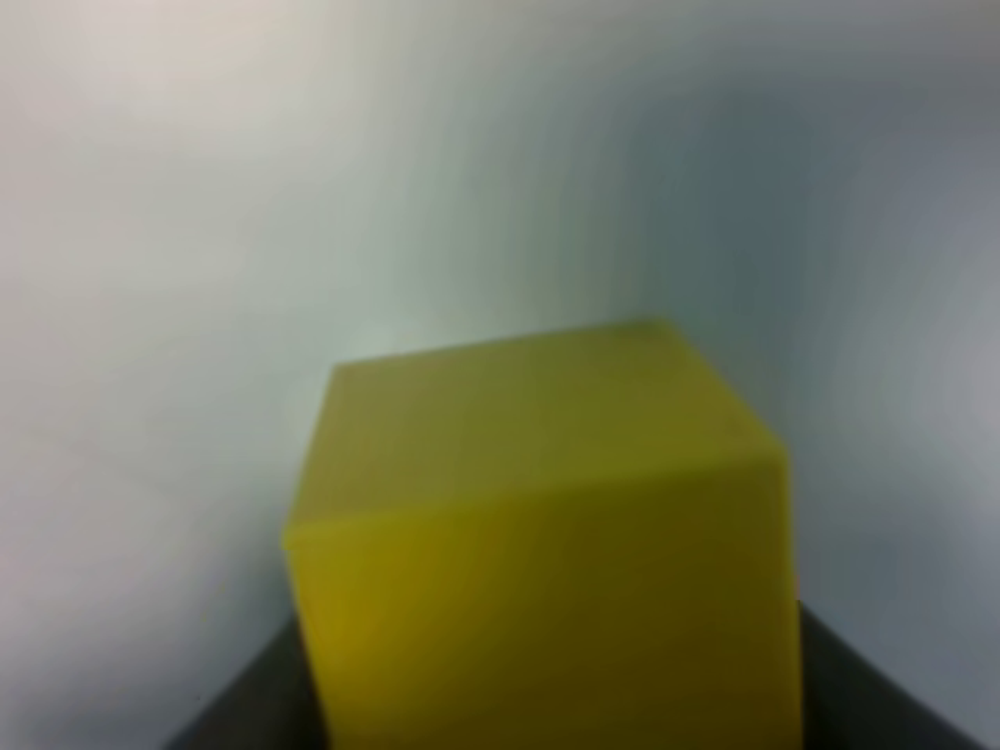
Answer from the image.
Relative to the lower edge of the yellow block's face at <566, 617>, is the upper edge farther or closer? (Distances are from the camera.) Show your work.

Normal (right, down, forward): (0.08, 0.29, -0.95)
Result: Closer.

